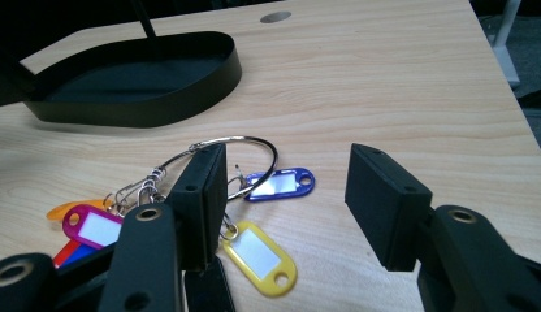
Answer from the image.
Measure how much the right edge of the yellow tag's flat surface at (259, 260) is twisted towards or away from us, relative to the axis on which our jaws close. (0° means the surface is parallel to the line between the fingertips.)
Towards by 12 degrees.

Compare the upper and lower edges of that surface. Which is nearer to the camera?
Lower.

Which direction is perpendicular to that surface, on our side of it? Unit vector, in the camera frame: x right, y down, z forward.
x=-0.18, y=-0.71, z=-0.68

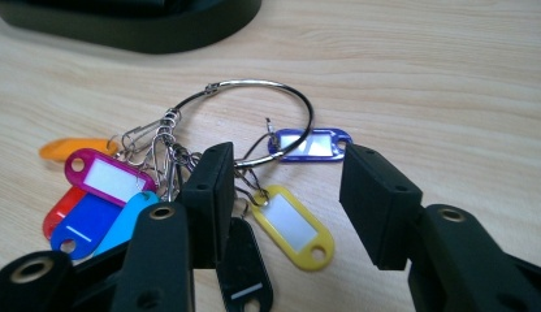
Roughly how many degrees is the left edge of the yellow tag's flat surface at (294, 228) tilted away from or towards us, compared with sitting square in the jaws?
Away by 5 degrees.

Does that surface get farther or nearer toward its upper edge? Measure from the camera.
Farther.

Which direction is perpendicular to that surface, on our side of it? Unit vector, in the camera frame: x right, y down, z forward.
x=-0.06, y=-0.54, z=-0.84

